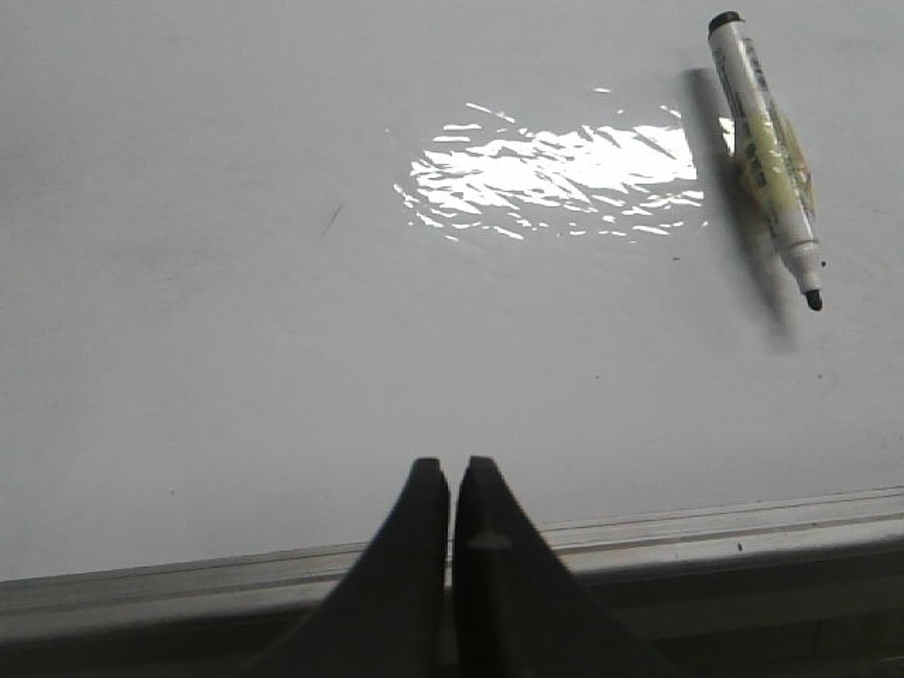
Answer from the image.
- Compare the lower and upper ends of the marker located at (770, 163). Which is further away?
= upper
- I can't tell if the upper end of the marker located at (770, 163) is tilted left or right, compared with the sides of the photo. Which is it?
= left
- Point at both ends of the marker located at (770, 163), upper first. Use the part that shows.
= (720, 14) and (820, 309)
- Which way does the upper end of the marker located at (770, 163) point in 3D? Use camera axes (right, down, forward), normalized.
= x=-0.15, y=-0.95, z=0.28
